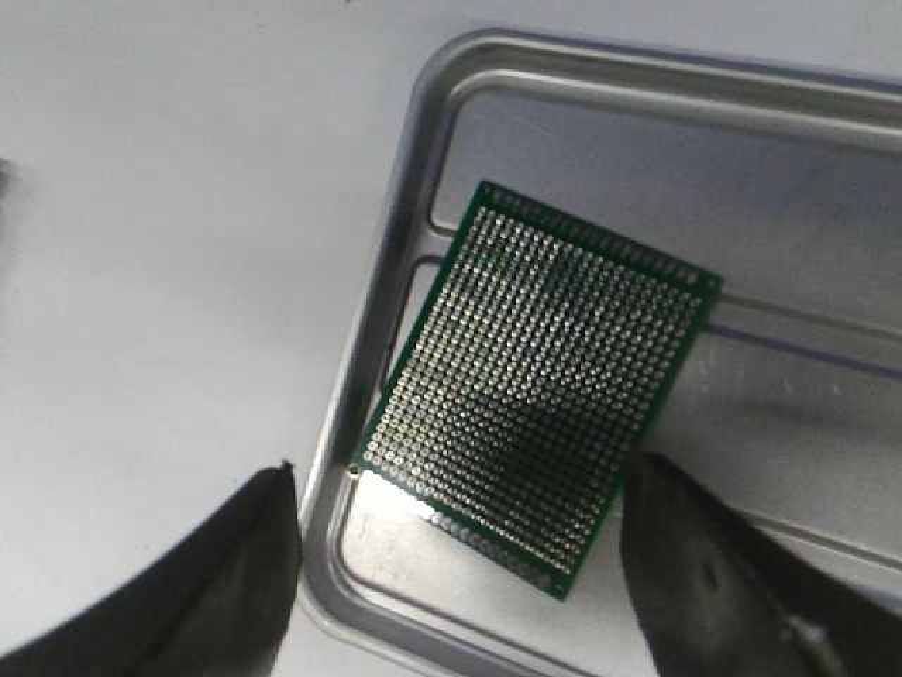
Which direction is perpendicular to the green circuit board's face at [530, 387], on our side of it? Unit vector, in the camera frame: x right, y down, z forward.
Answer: [-0.28, -0.05, -0.96]
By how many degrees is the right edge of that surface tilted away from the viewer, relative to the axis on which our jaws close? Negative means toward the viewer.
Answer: -15
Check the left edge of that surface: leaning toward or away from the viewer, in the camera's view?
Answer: away from the viewer
